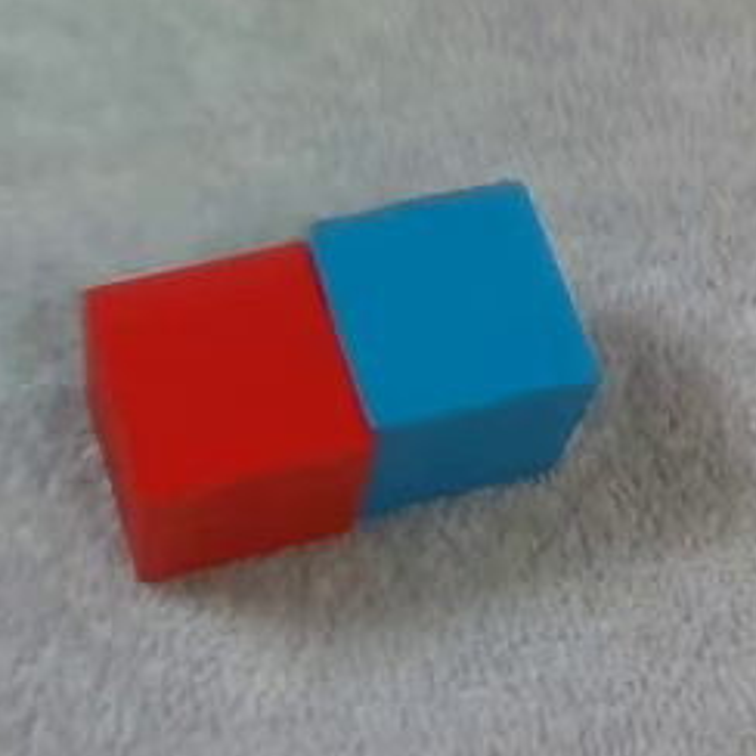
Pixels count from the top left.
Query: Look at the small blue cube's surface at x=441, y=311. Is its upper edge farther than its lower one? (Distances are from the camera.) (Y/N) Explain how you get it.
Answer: Normal (right, down, forward): [0.12, -0.46, -0.88]
Result: Y
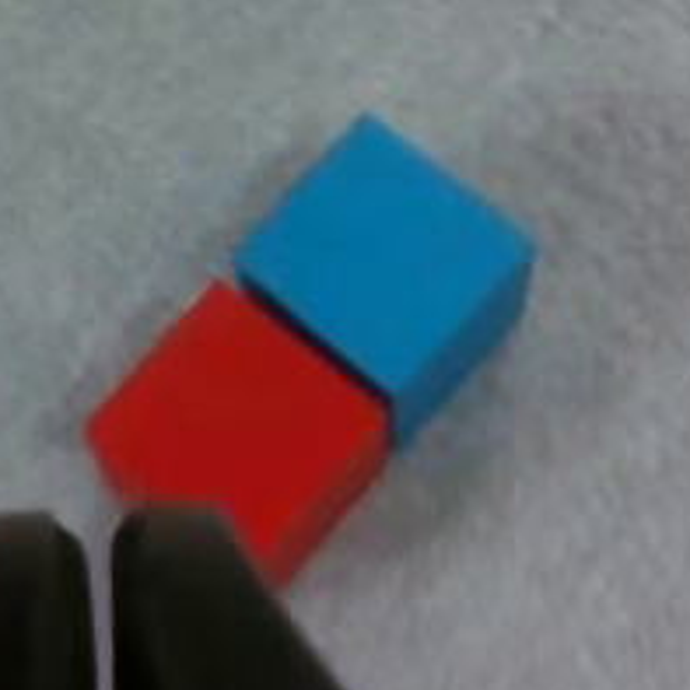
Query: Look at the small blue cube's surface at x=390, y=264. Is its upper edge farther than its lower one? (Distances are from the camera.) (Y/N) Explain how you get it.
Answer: Normal (right, down, forward): [0.00, -0.32, -0.95]
Result: Y
